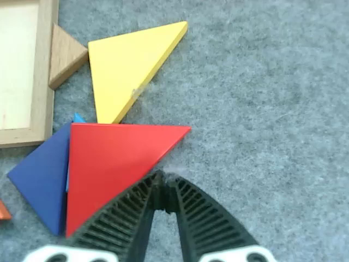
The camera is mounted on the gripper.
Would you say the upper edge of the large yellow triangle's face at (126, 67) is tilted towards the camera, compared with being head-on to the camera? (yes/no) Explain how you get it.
Normal (right, down, forward): [-0.05, -0.26, -0.96]
Result: No.
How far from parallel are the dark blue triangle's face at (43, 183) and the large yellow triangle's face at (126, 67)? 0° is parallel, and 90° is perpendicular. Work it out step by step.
Normal (right, down, forward): [0.00, -0.28, -0.96]
Other normal: [-0.05, -0.26, -0.96]
Result: 3°.
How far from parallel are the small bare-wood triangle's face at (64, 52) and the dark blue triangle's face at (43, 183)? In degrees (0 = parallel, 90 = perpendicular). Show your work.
Normal (right, down, forward): [-0.03, -0.28, -0.96]
Other normal: [0.00, -0.28, -0.96]
Result: 2°.
